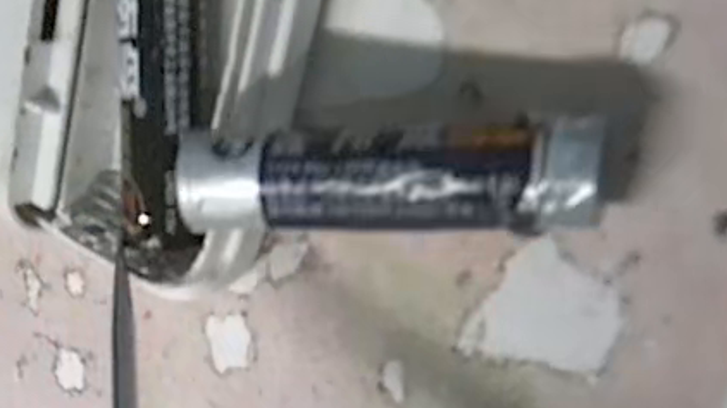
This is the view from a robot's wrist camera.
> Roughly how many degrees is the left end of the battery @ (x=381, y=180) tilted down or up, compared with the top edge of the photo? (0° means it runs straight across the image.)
Down by 2°.
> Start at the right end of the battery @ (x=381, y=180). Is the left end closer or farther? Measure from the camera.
Farther.
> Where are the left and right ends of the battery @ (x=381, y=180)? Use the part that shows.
(x=175, y=189) and (x=604, y=171)
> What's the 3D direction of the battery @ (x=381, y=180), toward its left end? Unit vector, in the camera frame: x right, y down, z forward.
[-0.94, 0.01, 0.35]
